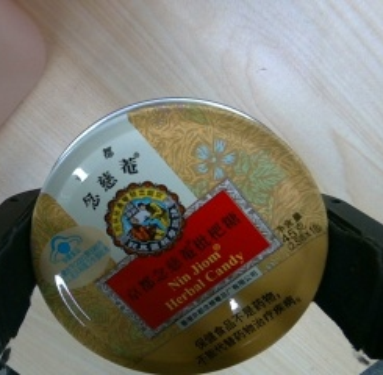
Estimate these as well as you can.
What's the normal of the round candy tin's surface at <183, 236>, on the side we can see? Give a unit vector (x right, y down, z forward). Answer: (0.13, 0.24, -0.96)
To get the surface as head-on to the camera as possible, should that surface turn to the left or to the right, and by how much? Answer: turn it to the left by 7 degrees
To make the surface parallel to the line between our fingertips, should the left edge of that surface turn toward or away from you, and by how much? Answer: turn it toward me by 1 degree
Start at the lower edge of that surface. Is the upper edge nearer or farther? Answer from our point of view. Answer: nearer
